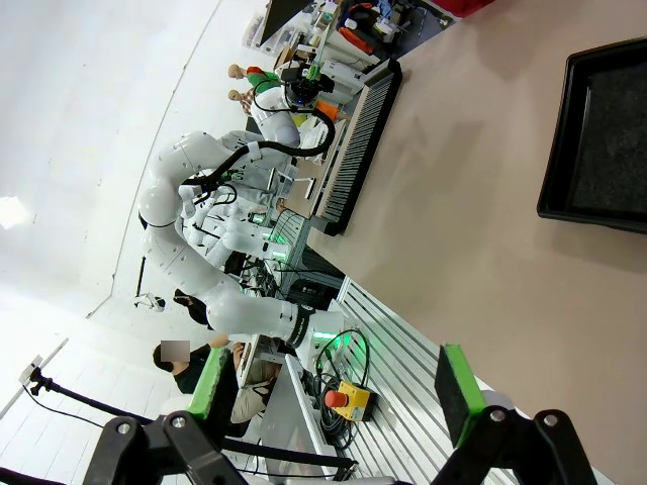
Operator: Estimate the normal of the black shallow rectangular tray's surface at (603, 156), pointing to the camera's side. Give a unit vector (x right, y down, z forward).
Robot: [-0.91, -0.33, -0.25]
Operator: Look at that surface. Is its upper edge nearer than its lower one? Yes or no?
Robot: no
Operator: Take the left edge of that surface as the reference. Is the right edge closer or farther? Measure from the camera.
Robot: closer
